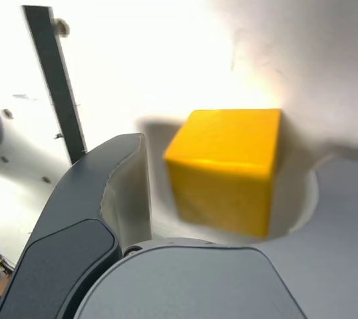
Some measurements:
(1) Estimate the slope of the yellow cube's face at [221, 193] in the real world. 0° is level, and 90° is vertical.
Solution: 3 degrees
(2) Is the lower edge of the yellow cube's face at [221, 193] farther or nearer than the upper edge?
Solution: farther
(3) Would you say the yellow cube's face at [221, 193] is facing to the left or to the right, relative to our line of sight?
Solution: left
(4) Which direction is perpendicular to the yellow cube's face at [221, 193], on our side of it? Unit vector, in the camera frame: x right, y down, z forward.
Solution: [-0.34, 0.57, -0.75]
